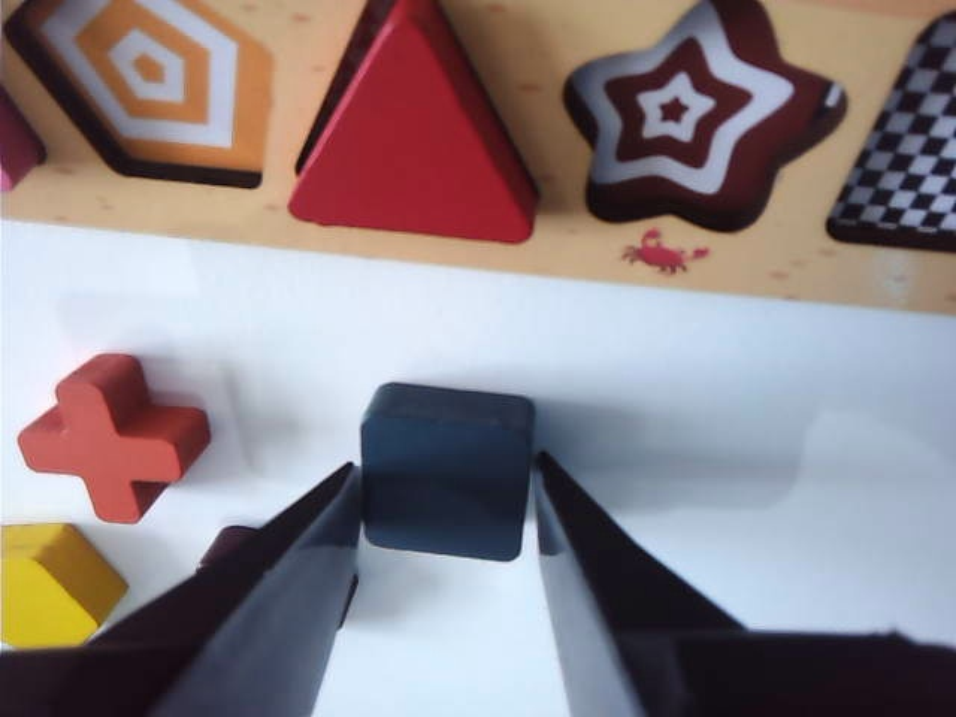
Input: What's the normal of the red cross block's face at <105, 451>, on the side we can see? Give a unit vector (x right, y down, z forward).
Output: x=-0.10, y=0.45, z=-0.89
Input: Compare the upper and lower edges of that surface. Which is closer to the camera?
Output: upper
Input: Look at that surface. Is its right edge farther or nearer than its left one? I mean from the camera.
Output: nearer
